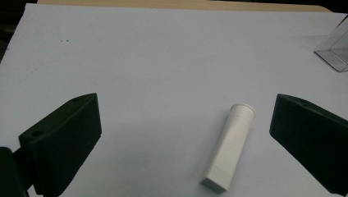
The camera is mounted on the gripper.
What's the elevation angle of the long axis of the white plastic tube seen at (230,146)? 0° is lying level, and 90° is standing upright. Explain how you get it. Ends: upper (244,103); lower (215,191)
Axis, lower to upper (right, down, forward): (0.46, -0.67, 0.58)
Up: (0.16, -0.61, -0.78)
Result: 2 deg.
